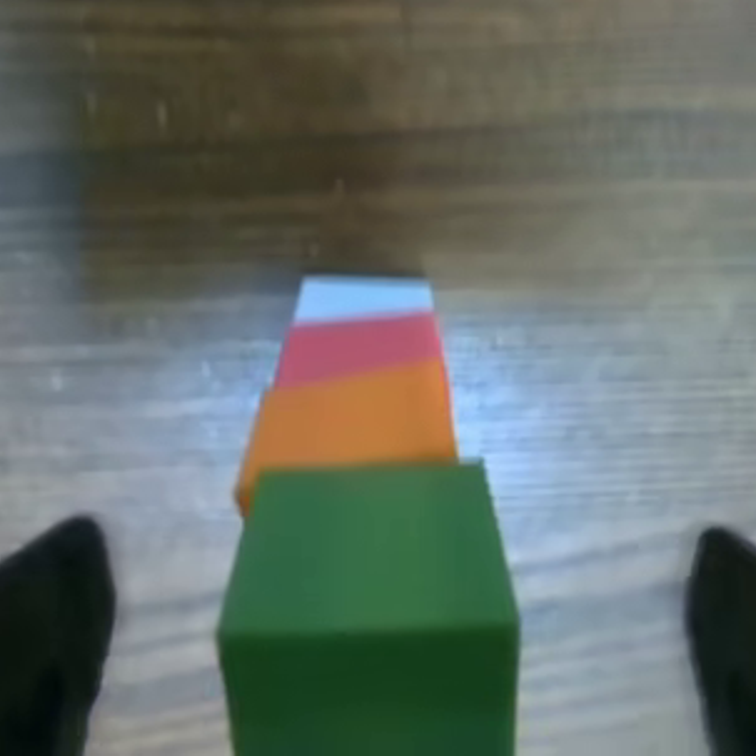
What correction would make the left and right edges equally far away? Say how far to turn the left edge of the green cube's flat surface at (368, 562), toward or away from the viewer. turn it toward the viewer by 5 degrees
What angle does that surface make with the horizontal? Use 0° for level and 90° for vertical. 86 degrees
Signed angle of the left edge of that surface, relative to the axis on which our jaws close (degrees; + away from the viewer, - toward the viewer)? 4
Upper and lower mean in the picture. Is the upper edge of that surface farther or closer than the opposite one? farther
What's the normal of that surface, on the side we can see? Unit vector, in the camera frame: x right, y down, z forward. [-0.05, -0.88, -0.47]
